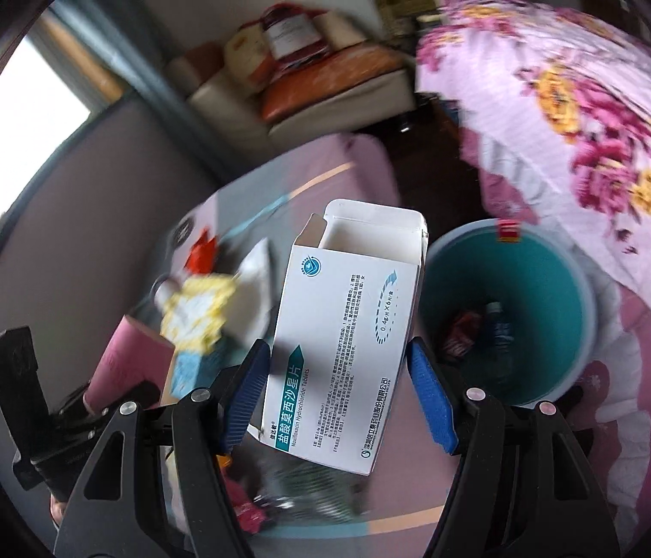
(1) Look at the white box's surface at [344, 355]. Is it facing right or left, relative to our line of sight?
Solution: Left
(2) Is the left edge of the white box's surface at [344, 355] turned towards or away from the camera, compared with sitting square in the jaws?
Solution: Away from the camera
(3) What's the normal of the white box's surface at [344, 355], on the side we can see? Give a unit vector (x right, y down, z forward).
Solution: x=-0.21, y=-0.12, z=-0.97
